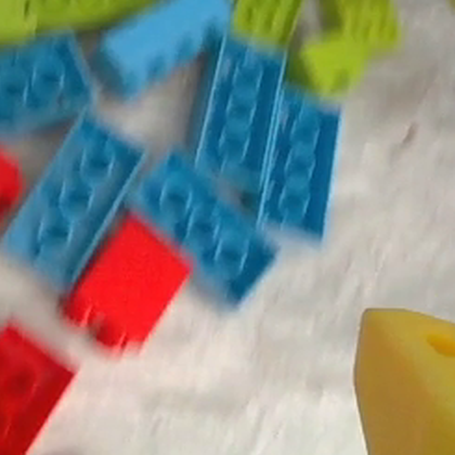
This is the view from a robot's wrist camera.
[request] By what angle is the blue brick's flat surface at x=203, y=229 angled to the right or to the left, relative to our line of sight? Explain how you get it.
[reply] Normal (right, down, forward): [0.35, -0.14, -0.93]
Result: right by 19°
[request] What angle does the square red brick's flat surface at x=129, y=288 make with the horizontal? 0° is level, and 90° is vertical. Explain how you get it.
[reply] Normal (right, down, forward): [0.40, -0.16, -0.90]
Up: [0.39, -0.16, -0.91]
Result: 1°
